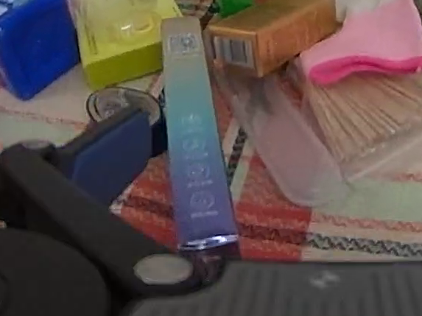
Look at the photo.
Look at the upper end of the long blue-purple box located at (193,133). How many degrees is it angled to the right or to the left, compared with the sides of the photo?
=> to the left by 8°
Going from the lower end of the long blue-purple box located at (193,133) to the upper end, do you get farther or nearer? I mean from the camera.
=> farther
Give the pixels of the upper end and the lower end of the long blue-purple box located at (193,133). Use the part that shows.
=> (178,17) and (212,248)
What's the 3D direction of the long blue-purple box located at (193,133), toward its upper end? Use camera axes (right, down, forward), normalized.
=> (-0.12, -0.72, 0.68)
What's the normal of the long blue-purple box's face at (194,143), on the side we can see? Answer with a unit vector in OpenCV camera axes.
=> (-0.14, -0.66, -0.74)
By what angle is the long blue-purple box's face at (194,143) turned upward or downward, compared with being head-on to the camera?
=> upward by 44°
